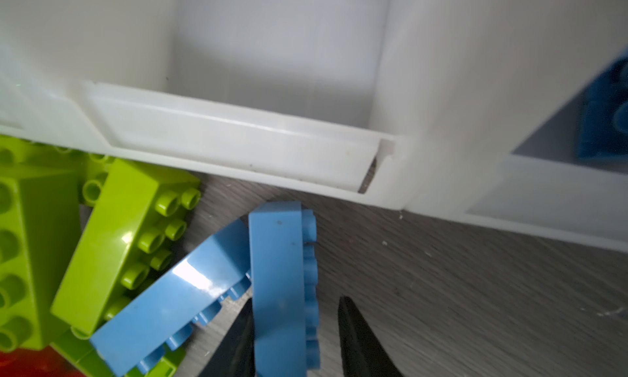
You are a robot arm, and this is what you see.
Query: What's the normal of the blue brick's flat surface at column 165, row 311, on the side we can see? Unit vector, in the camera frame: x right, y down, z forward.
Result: x=0.02, y=0.09, z=-1.00
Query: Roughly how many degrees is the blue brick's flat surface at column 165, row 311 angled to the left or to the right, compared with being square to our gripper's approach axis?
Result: to the left by 3°
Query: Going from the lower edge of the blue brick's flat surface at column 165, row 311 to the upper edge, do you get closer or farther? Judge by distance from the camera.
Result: closer
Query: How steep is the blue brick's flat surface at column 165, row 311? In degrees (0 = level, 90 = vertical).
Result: 2°
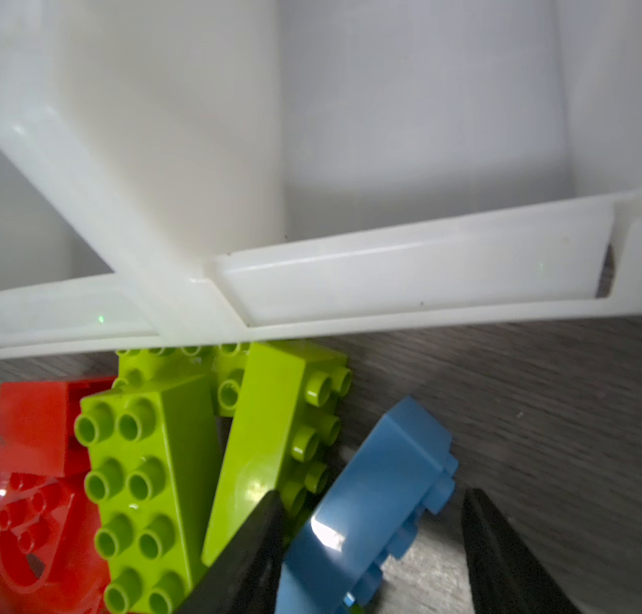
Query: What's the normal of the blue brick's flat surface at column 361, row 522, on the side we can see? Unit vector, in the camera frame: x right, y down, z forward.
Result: x=-0.43, y=-0.06, z=-0.90
